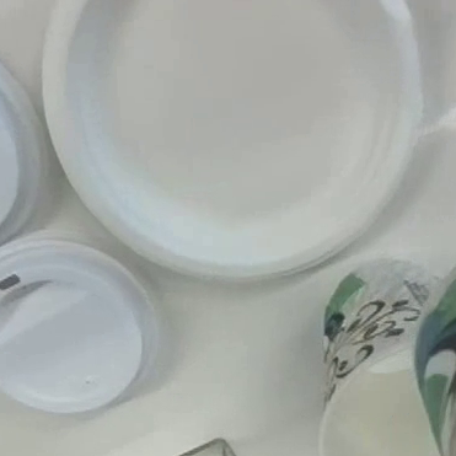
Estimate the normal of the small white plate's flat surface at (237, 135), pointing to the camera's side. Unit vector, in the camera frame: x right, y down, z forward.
x=-0.01, y=0.30, z=-0.95
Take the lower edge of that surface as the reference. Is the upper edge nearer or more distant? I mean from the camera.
nearer
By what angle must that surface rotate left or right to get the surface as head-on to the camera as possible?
0 deg
